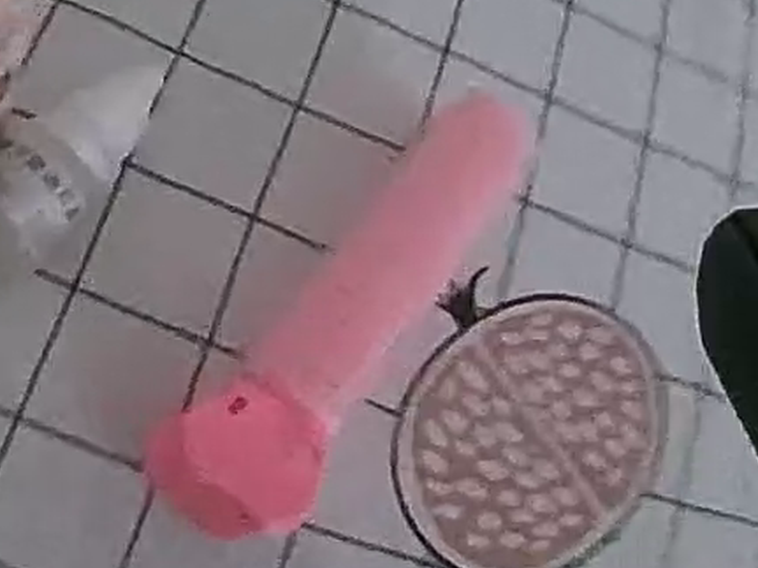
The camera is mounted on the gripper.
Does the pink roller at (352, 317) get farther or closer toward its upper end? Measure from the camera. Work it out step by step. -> Ends: upper (504, 103); lower (191, 522)
Axis, lower to upper (right, down, forward): (0.51, -0.72, 0.47)
Result: Farther
